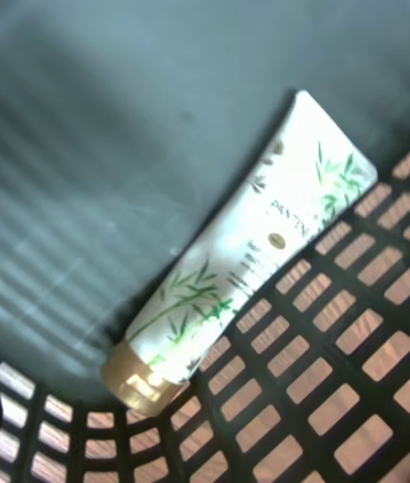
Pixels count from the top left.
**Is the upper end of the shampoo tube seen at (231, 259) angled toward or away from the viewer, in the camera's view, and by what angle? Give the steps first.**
Ends: upper (345, 122); lower (117, 396)
Axis, lower to upper (right, down, forward): x=0.64, y=-0.76, z=0.03
Result: away by 3 degrees

